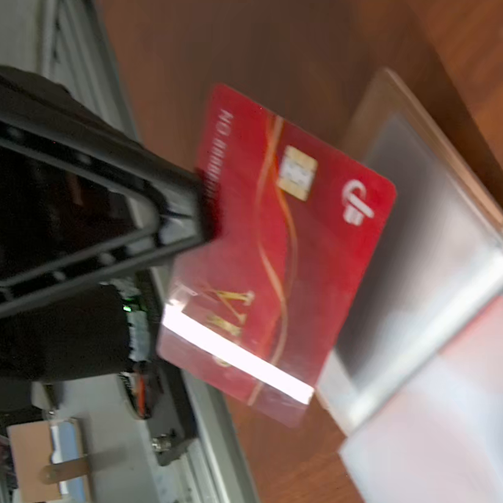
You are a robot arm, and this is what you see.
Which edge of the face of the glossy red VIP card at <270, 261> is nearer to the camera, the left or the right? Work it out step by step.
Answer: Normal (right, down, forward): [-0.56, 0.16, -0.81]
Result: The right edge.
